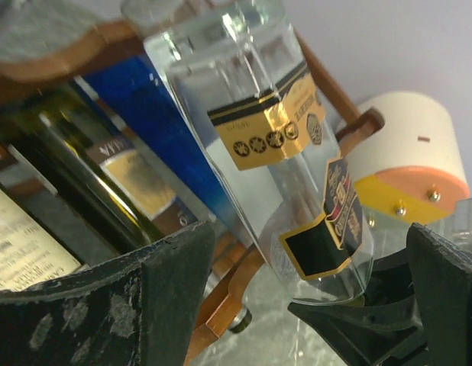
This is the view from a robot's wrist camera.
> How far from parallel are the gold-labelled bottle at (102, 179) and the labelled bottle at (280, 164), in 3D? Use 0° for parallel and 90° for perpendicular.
20 degrees
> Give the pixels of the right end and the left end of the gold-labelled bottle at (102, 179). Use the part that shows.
(168, 243) and (19, 99)
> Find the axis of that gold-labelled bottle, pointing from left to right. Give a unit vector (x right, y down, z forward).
(0.66, 0.75, 0.07)
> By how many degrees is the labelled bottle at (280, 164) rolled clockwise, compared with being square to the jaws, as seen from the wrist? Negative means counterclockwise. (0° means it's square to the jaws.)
-22
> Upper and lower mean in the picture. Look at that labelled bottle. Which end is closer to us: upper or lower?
Upper
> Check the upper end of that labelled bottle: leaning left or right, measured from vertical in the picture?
Left
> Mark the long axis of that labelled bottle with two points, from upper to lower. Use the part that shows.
(208, 10) and (345, 302)
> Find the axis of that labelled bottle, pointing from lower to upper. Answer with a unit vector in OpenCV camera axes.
(-0.44, -0.83, -0.34)
